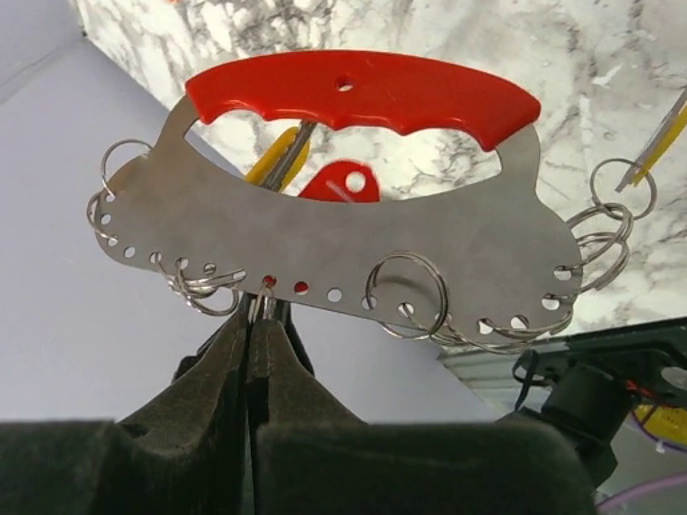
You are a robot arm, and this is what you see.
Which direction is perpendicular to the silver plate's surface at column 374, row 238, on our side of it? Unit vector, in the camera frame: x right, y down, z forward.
[-0.12, -0.25, -0.96]
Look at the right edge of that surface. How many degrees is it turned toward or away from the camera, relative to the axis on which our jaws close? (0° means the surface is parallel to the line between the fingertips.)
Toward by 15°
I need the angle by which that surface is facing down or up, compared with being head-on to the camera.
Up by 16°
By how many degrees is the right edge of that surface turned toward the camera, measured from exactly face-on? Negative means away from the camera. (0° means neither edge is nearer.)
4
